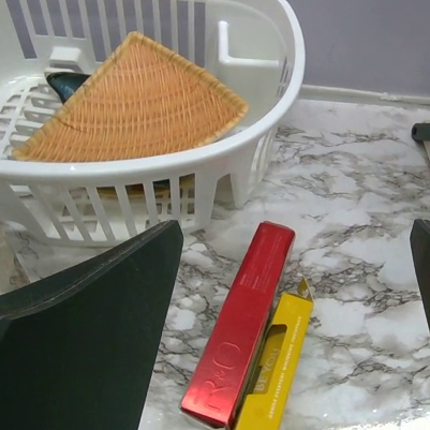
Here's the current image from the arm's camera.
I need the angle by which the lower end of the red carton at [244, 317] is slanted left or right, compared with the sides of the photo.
21° left.

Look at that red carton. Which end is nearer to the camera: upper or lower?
The lower end.

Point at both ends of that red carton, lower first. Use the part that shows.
[202, 424] and [279, 225]

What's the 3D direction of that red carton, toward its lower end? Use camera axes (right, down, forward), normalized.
(-0.39, 0.78, -0.50)

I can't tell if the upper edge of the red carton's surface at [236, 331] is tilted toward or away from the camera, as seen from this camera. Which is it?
Away from the camera.

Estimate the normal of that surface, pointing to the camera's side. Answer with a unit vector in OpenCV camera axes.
(-0.01, -0.54, -0.84)

